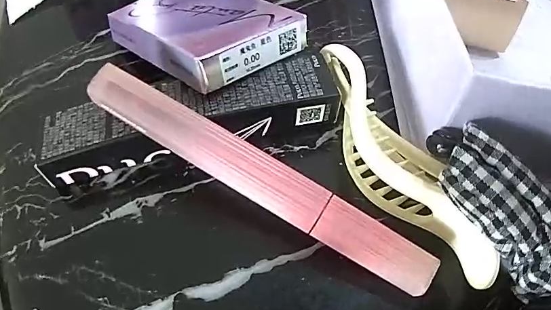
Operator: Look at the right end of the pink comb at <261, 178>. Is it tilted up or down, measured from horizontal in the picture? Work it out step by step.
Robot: Ends: right <430, 282>; left <94, 76>
Result: Down.
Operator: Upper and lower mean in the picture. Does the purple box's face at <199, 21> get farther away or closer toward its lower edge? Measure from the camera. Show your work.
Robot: Normal (right, down, forward): x=-0.07, y=-0.74, z=-0.67
Result: Closer.
